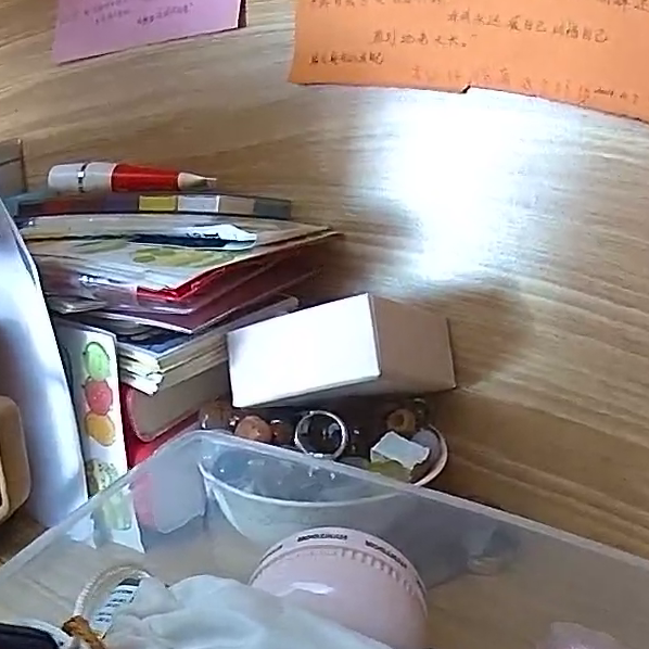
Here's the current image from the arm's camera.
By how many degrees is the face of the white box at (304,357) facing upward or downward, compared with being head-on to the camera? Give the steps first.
Normal (right, down, forward): x=-0.55, y=-0.06, z=-0.83
Result: up by 1 deg

